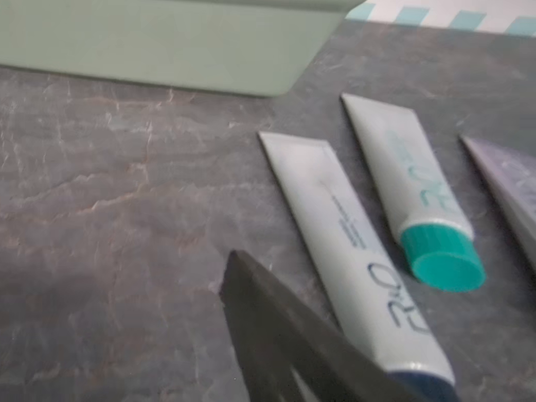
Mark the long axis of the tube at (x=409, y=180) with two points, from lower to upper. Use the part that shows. (x=454, y=291) and (x=371, y=87)
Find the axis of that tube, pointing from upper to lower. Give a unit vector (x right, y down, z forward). (-0.05, 0.72, -0.69)
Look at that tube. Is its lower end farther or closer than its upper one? Closer.
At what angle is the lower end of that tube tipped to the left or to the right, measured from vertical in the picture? 22° right.
